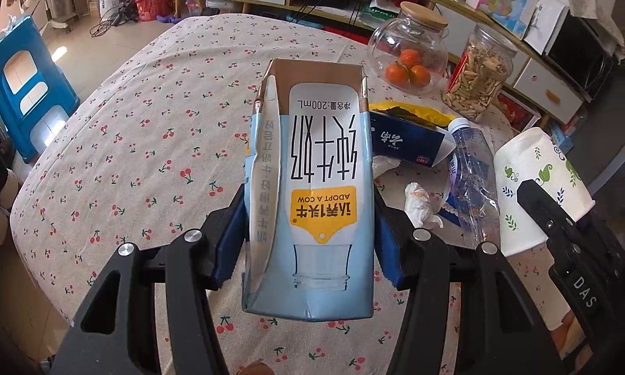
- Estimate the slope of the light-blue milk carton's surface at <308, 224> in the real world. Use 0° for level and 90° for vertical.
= 17 deg
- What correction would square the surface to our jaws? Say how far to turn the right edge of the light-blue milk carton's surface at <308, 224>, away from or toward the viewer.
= turn it 2 deg away from the viewer
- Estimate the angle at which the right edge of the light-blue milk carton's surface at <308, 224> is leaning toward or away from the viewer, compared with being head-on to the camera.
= 2 deg toward
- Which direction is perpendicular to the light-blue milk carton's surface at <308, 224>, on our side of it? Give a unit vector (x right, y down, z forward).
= [-0.01, -0.24, -0.97]
